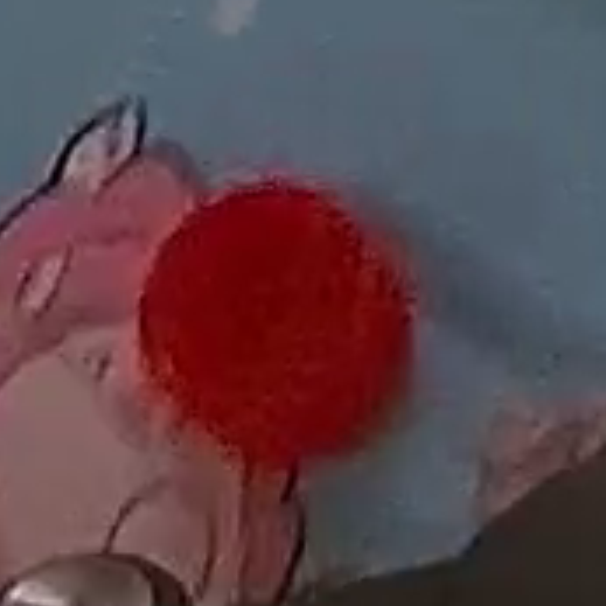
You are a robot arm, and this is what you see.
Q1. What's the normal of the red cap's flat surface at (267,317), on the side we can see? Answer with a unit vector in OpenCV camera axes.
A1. (-0.52, -0.27, -0.81)

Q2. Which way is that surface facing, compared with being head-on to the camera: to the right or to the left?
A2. To the left

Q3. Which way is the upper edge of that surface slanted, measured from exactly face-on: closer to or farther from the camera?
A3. Farther from the camera

